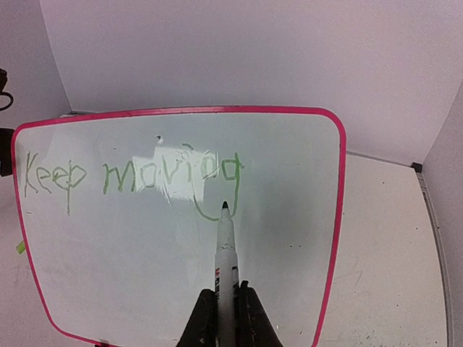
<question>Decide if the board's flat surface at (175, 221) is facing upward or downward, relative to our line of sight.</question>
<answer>down</answer>
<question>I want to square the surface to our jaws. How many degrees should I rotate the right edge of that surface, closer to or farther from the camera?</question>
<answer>turn it 4 degrees farther from the camera</answer>
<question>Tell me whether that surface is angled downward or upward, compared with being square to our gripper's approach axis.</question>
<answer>up</answer>
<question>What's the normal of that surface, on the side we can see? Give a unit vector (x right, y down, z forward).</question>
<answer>(-0.04, 0.14, -0.99)</answer>
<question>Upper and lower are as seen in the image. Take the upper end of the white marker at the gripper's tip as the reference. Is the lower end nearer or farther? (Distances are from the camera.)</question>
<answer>nearer</answer>
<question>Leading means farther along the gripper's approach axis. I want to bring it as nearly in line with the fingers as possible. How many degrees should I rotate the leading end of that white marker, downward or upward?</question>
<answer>0 degrees</answer>
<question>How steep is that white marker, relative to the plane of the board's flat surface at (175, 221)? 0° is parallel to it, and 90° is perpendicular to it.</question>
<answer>72 degrees</answer>
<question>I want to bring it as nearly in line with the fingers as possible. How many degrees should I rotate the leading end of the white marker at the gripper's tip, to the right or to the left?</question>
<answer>0 degrees</answer>
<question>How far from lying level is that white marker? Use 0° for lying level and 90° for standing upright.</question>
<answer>17 degrees</answer>
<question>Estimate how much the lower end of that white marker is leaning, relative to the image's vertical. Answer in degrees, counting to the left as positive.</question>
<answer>0</answer>
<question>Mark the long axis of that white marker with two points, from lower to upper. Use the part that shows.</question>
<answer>(226, 346) and (225, 201)</answer>
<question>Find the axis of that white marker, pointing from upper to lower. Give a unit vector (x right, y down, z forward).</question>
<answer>(0.02, 0.44, -0.90)</answer>
